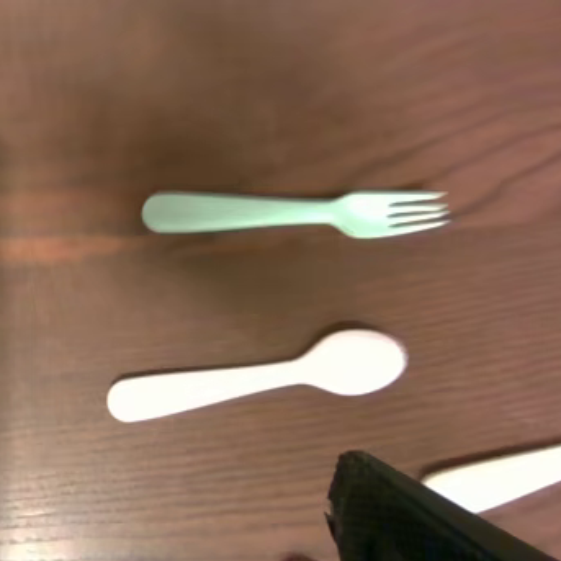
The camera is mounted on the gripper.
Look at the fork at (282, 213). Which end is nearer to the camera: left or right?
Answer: Left.
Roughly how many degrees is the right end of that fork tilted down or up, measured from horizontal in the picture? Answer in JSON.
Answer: {"direction": "none", "degrees": 0}
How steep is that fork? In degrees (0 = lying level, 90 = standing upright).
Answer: 1°.
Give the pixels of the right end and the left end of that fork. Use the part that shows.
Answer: (448, 213) and (143, 213)
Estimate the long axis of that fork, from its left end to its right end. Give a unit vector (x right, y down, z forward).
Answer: [0.96, 0.01, 0.30]
